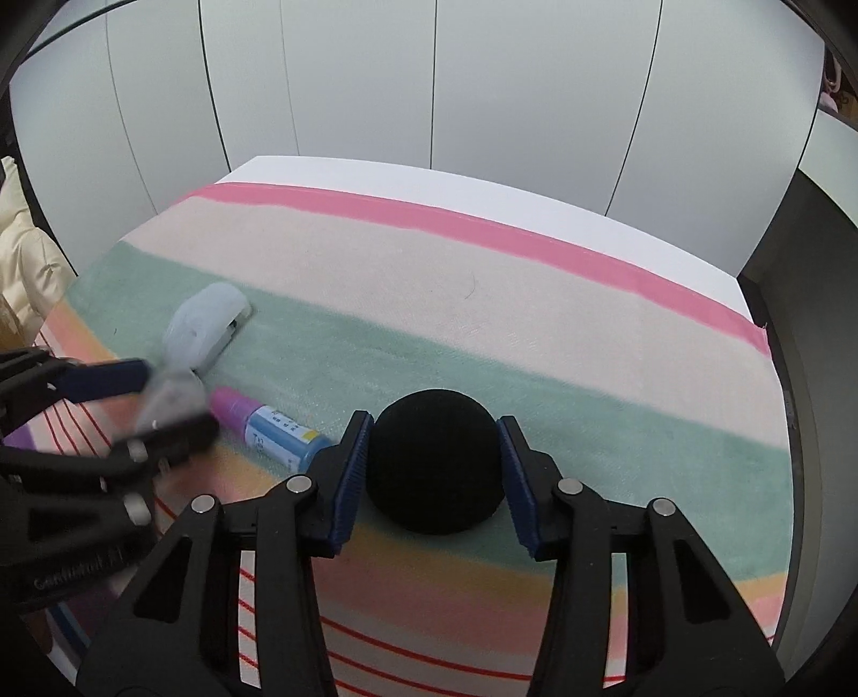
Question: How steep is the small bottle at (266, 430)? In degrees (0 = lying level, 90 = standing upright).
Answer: 5°

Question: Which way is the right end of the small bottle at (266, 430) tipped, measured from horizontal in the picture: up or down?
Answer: down

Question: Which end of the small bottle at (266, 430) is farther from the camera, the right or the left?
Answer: the left end

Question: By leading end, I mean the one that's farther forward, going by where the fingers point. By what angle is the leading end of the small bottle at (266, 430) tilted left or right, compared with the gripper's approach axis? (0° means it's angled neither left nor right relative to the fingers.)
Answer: left by 69°

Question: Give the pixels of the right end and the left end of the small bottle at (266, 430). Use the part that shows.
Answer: (323, 463) and (211, 394)

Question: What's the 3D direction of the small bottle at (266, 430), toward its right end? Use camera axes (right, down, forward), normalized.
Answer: [0.92, 0.29, -0.28]

